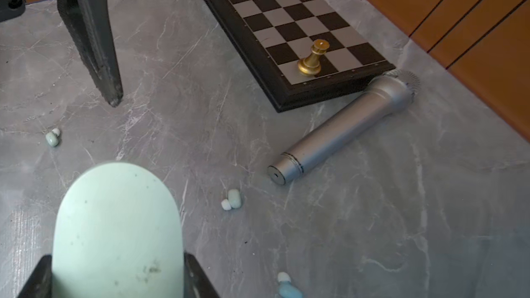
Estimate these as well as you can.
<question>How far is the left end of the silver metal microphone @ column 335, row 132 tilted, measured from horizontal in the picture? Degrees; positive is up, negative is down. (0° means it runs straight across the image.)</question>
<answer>-37</answer>
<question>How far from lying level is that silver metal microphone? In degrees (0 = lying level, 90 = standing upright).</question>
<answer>3 deg</answer>
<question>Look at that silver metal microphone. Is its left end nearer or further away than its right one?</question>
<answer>Nearer</answer>
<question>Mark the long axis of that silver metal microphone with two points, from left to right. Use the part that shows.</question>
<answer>column 272, row 179 and column 413, row 73</answer>
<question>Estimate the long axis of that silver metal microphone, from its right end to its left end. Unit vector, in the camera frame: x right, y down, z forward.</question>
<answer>(-0.69, 0.53, -0.49)</answer>
